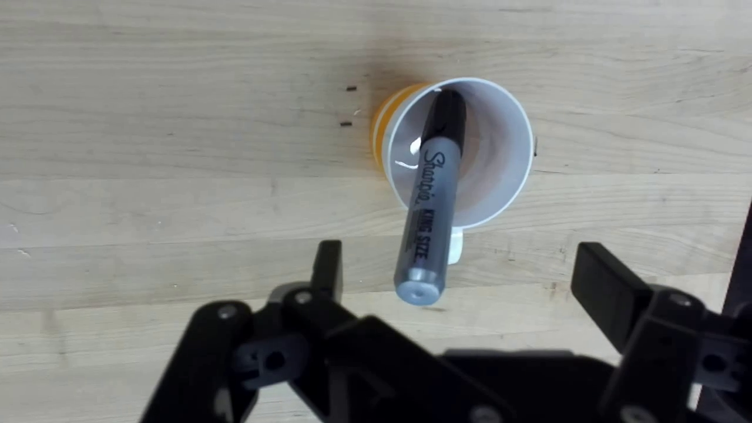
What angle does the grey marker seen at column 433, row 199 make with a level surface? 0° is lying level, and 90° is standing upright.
51 degrees

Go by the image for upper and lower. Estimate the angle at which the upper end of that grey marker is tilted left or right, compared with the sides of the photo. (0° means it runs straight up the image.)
right by 9 degrees

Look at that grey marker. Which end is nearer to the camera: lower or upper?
the lower end

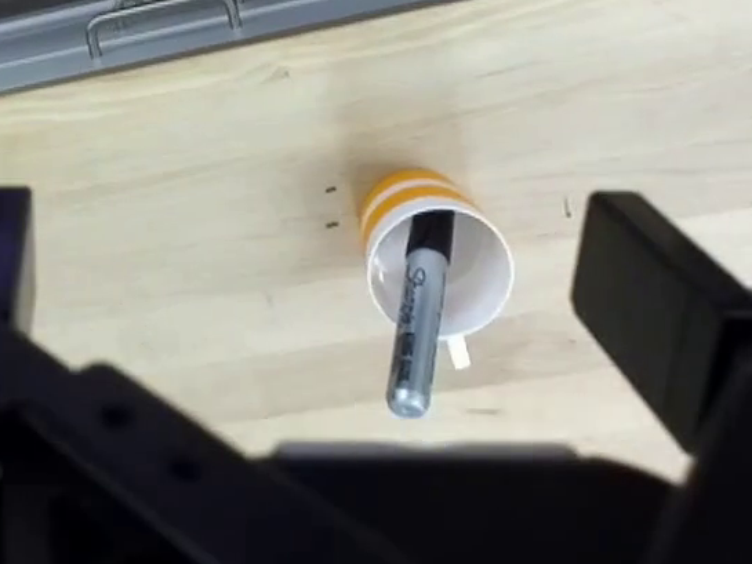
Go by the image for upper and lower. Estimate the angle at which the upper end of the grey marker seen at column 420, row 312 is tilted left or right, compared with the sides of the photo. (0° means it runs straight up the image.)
right by 9 degrees

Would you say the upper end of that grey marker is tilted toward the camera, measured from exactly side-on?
no

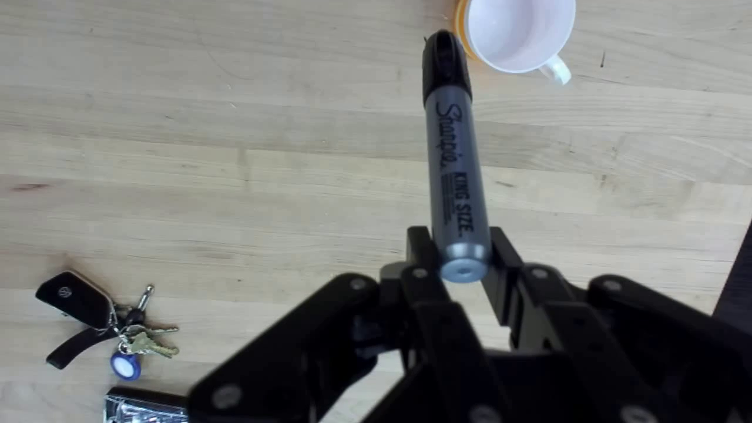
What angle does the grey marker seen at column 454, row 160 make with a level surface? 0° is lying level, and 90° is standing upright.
56 degrees

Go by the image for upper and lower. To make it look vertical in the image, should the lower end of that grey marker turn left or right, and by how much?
turn it left by 5 degrees

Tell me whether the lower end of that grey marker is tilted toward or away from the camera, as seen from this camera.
toward the camera

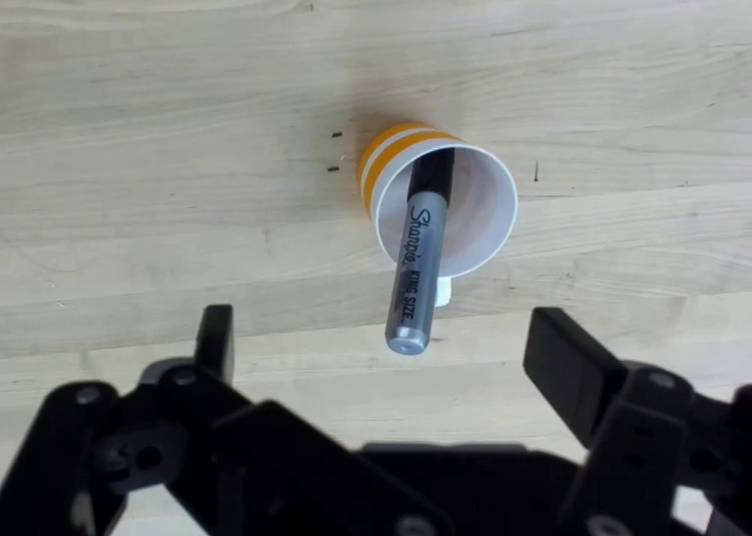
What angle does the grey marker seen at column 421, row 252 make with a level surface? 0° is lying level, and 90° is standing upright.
51 degrees

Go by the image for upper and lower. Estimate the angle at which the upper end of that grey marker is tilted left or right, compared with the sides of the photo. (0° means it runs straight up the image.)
right by 9 degrees

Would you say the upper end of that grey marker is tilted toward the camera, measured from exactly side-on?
no

